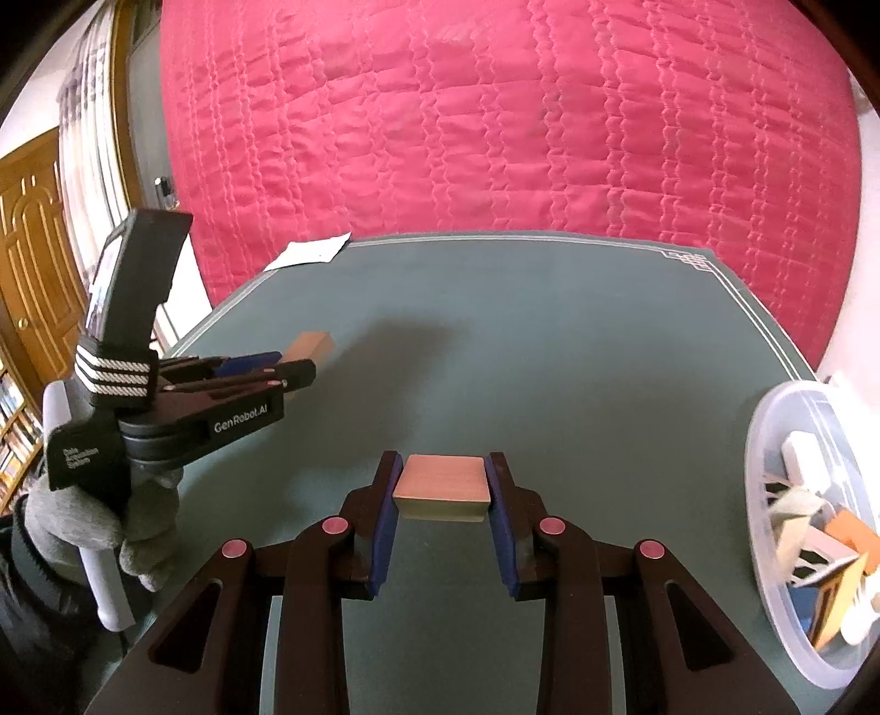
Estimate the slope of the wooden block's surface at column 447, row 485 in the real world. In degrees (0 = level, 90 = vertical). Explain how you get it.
Normal (right, down, forward): [0.02, -0.95, -0.31]
Up: [-0.13, -0.79, -0.60]
Result: 21°
